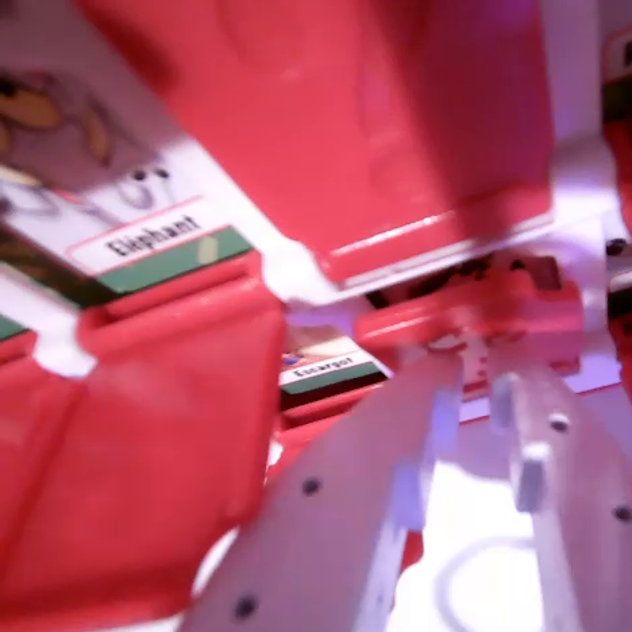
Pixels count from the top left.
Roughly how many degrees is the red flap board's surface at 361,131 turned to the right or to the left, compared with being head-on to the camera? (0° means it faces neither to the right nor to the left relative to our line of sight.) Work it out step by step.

Normal (right, down, forward): x=0.00, y=0.81, z=-0.58
Result: 3 deg to the right

